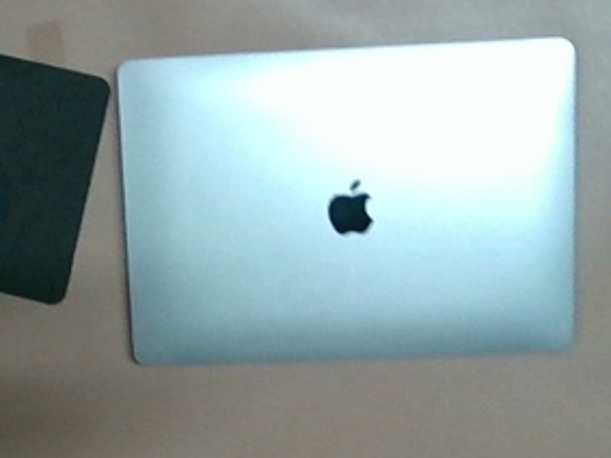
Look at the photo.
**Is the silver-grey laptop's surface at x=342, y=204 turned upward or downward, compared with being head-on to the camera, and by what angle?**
4° down

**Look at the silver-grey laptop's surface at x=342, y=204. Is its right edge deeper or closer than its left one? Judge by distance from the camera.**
deeper

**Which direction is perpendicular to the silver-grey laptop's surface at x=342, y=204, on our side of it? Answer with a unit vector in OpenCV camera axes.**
[0.10, 0.10, -0.99]

